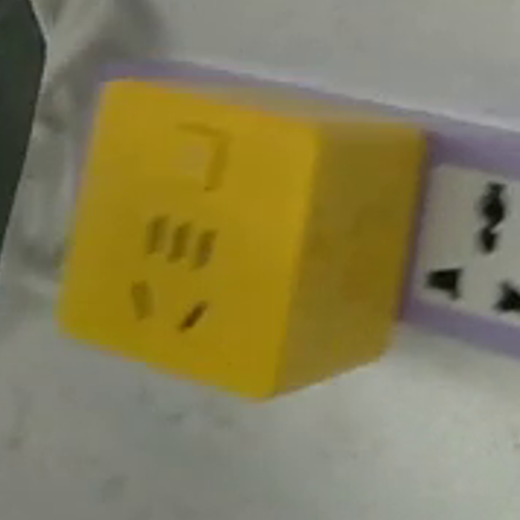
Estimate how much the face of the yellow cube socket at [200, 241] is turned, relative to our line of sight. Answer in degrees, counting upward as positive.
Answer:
-4
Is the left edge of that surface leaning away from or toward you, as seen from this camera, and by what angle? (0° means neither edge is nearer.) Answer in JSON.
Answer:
{"direction": "away", "degrees": 32}
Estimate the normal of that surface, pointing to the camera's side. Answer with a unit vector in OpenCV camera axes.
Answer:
[-0.49, 0.07, -0.87]
